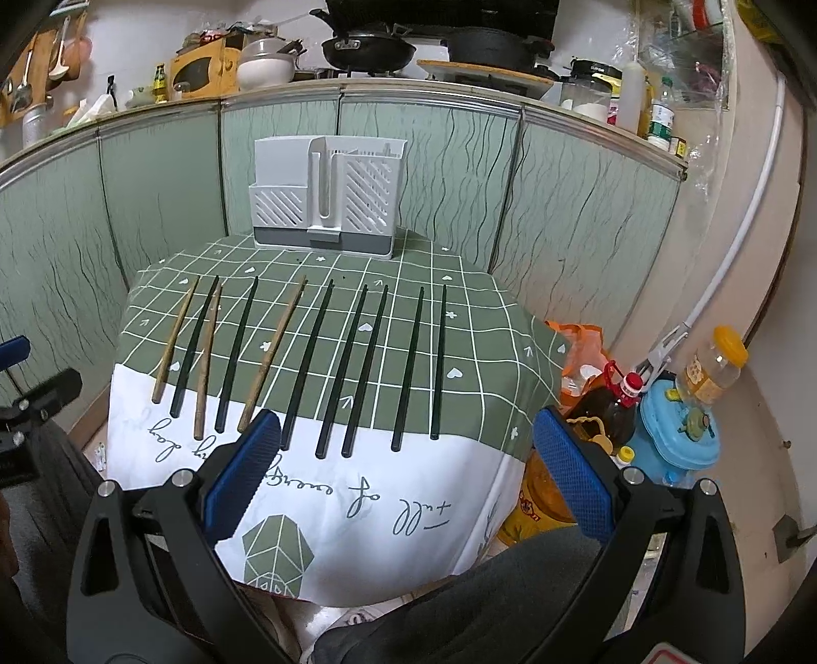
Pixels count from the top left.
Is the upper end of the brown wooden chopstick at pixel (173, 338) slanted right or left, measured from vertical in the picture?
Right.
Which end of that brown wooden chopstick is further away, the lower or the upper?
Upper.
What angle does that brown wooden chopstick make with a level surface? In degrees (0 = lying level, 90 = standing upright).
0 degrees.
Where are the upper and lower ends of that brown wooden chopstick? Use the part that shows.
(197, 275) and (155, 403)
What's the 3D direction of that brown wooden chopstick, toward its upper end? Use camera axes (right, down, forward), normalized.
x=-0.32, y=-0.63, z=0.71
